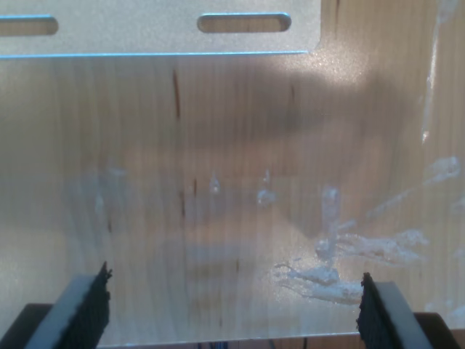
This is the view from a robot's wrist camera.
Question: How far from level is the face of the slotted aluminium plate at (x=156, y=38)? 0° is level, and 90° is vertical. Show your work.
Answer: Normal (right, down, forward): x=0.07, y=0.23, z=-0.97
Up: x=0.07, y=0.20, z=-0.98
Result: 2°

